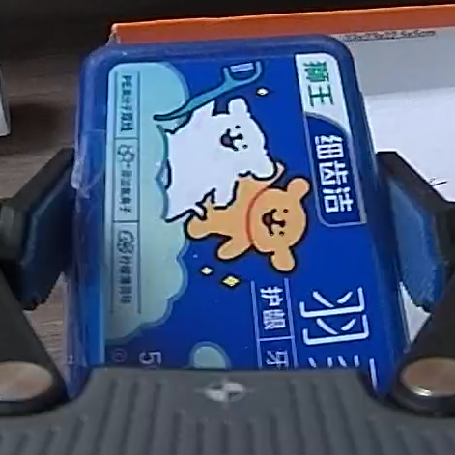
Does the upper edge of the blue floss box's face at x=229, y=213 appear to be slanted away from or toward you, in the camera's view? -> Away.
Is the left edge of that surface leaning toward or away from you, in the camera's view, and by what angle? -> 0 degrees.
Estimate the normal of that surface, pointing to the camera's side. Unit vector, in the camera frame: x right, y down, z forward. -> [-0.01, -0.38, -0.93]
